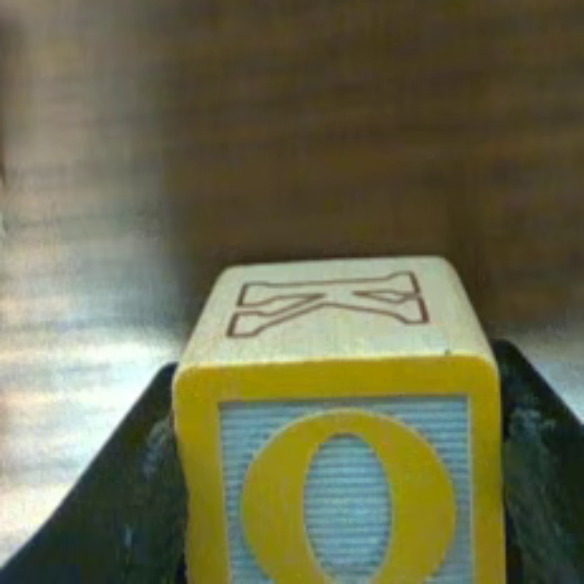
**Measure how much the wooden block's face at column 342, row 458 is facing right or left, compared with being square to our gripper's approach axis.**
2 degrees left

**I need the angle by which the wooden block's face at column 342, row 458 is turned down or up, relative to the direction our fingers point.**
20 degrees up

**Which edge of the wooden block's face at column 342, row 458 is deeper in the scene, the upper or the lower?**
the lower edge

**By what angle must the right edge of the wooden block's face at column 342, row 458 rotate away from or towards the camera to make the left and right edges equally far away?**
turn it 1 degree away from the camera

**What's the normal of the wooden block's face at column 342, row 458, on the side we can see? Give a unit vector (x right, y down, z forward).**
x=-0.07, y=0.27, z=-0.96

